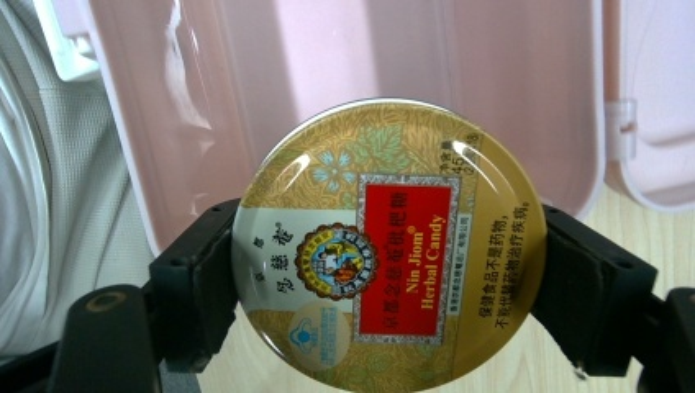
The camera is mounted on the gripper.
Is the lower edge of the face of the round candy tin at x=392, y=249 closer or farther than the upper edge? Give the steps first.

Normal (right, down, forward): x=0.01, y=0.23, z=-0.97
Result: farther

